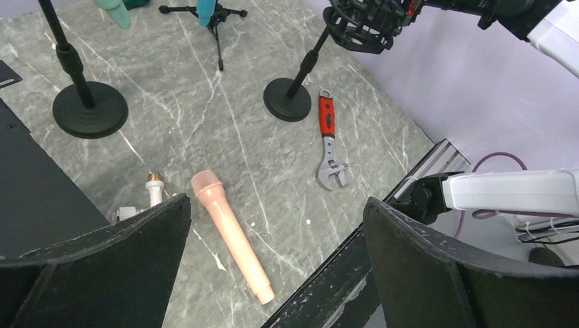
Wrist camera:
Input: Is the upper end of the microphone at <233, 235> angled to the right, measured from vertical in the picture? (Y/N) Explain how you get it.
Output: Ends: upper <200, 172>; lower <268, 301>
Result: N
